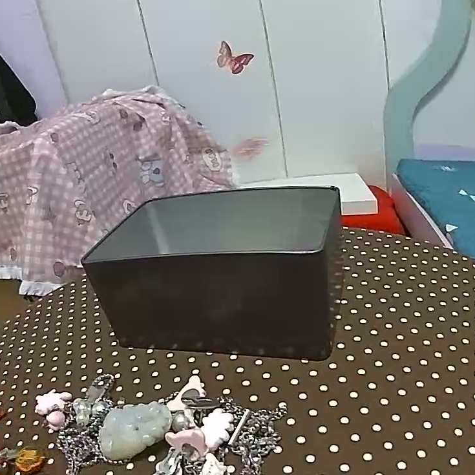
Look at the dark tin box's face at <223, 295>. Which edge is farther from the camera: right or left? the left edge
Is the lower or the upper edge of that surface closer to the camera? the upper edge
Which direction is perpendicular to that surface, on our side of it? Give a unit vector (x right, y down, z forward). (-0.28, 0.46, -0.84)
